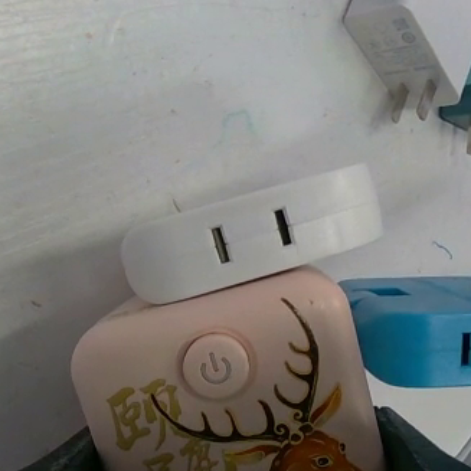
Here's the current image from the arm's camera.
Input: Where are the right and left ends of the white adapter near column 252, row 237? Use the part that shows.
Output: column 378, row 202 and column 126, row 273
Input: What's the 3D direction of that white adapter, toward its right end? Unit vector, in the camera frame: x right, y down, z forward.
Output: (0.96, -0.27, 0.03)
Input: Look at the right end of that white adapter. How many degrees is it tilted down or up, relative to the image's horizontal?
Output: Up by 16°
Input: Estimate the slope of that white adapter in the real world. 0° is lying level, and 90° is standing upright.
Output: 37°
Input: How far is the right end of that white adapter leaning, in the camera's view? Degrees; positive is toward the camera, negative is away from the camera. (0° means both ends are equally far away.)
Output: -4
